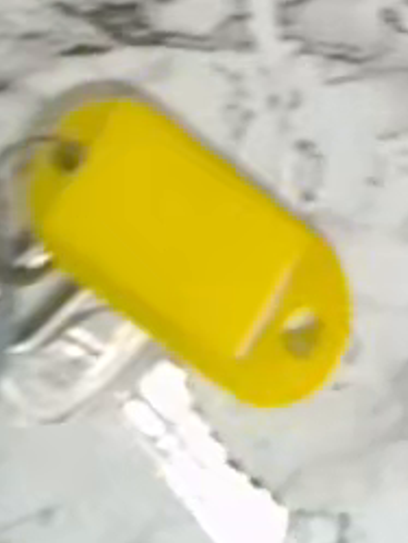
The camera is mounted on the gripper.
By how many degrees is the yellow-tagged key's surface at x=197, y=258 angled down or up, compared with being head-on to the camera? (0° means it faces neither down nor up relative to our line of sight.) 5° down
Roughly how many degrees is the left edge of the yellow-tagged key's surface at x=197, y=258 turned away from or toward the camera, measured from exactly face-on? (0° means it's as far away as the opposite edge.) 22° toward
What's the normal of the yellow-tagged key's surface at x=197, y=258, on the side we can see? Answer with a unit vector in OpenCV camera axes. x=0.37, y=0.09, z=-0.92
